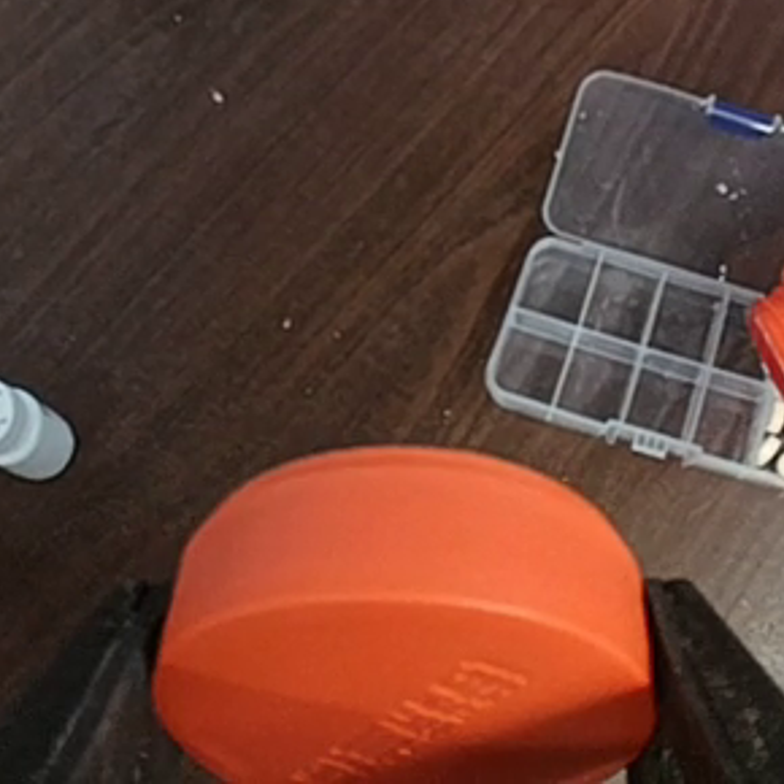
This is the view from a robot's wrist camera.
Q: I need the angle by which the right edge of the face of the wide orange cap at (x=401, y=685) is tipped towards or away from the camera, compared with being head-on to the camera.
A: Towards by 4 degrees.
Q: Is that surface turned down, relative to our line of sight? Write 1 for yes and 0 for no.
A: 1
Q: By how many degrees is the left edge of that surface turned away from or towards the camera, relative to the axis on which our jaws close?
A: Away by 2 degrees.
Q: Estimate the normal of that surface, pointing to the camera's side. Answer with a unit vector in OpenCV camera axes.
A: [-0.05, 0.56, -0.82]
